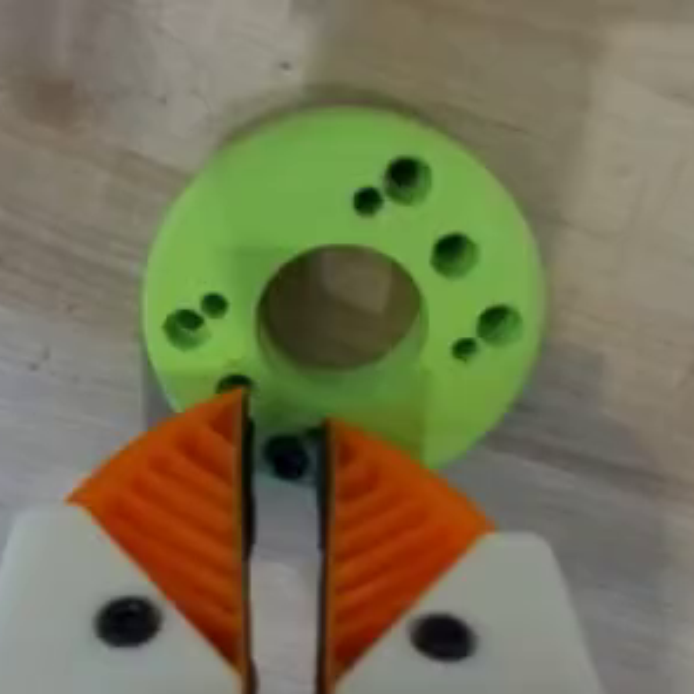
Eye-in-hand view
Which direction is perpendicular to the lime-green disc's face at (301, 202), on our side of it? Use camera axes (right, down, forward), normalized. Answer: x=0.05, y=0.35, z=-0.94
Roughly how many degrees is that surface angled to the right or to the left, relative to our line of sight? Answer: 0 deg.
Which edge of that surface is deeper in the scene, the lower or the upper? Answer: The lower edge.
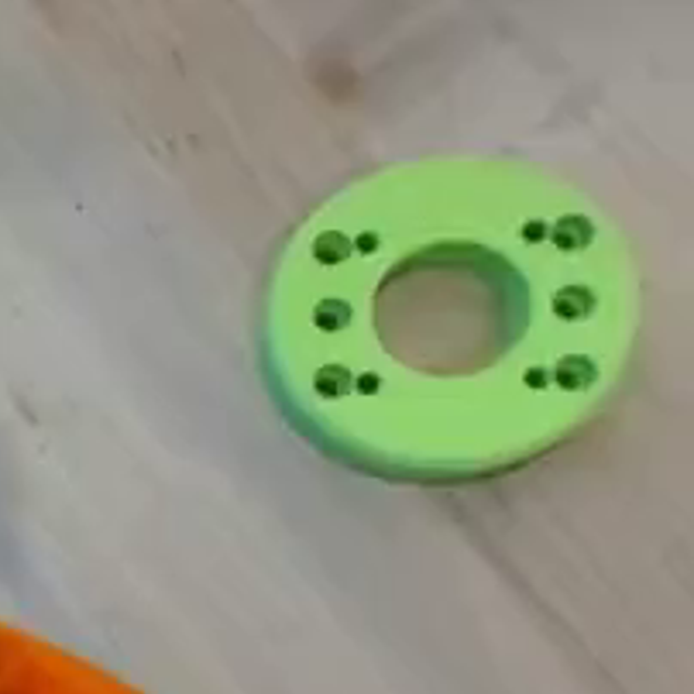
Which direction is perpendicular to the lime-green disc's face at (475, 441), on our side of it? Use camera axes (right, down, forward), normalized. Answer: x=0.22, y=-0.28, z=-0.93
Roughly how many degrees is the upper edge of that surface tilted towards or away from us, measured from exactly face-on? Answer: Away from us by 13 deg.
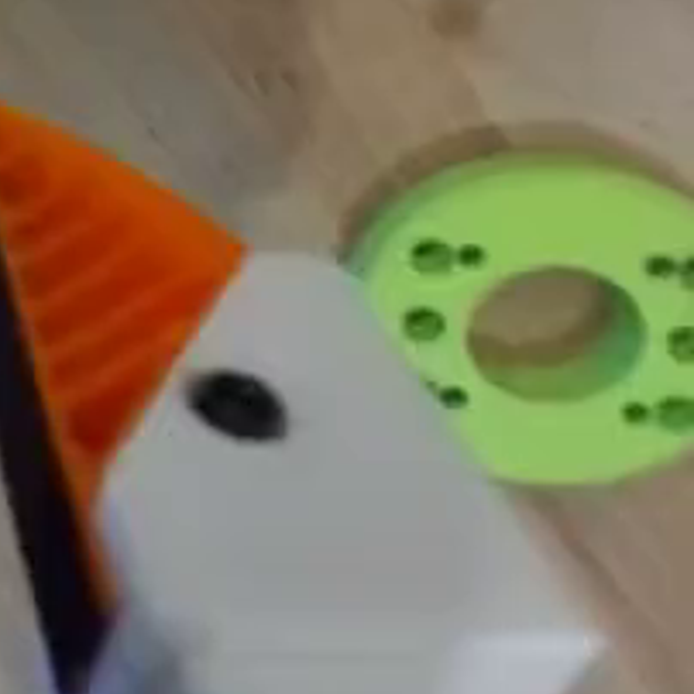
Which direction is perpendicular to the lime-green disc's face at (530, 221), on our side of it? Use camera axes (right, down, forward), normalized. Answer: x=0.20, y=0.40, z=-0.89
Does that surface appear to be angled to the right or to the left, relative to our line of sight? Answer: To the right.
